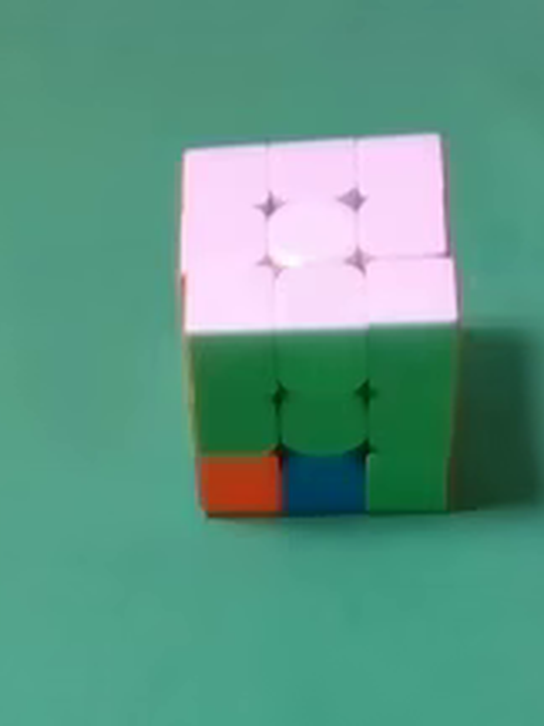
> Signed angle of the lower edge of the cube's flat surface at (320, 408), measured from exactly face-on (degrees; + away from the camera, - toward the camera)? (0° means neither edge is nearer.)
44
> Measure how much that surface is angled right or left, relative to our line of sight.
right by 1°
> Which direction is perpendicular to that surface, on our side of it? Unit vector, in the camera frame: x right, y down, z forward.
x=0.00, y=0.68, z=-0.73
